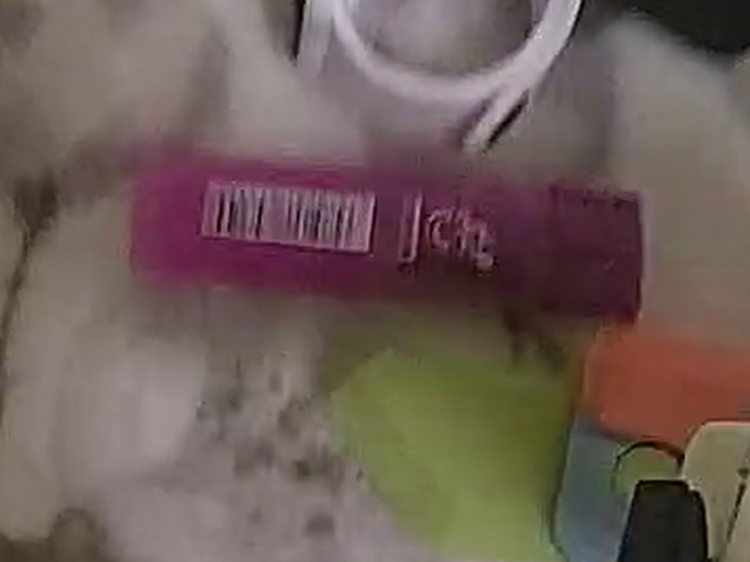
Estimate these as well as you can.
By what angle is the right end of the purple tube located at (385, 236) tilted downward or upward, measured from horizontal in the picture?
5° down

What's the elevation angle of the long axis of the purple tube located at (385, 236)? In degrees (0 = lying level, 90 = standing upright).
0°

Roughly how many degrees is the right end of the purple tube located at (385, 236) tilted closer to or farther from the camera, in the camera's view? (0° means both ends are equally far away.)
5° closer

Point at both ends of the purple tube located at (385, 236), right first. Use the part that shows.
(642, 256) and (130, 213)

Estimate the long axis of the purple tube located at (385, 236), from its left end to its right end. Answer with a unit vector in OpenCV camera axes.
(0.99, 0.08, -0.09)

